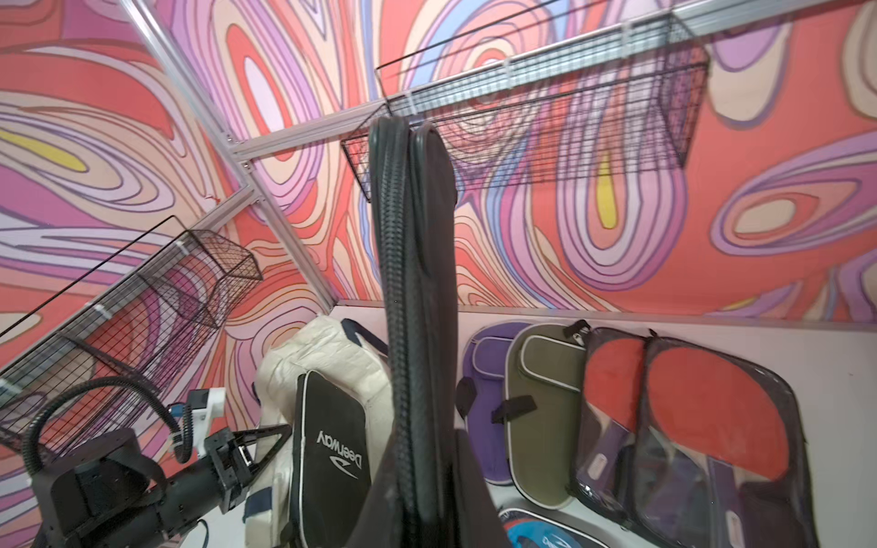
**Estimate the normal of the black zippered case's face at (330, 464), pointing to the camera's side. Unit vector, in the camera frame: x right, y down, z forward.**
(0.79, -0.61, -0.11)

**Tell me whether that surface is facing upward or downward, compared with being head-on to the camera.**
Upward

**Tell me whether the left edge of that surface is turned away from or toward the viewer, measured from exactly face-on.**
Toward the viewer

